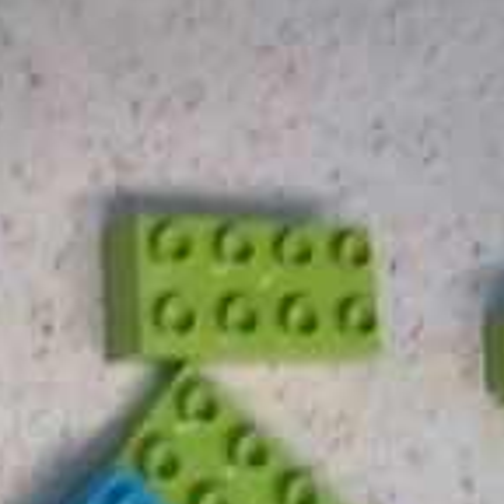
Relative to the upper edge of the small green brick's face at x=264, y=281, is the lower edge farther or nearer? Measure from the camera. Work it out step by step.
Normal (right, down, forward): [0.48, -0.21, -0.85]
Result: nearer

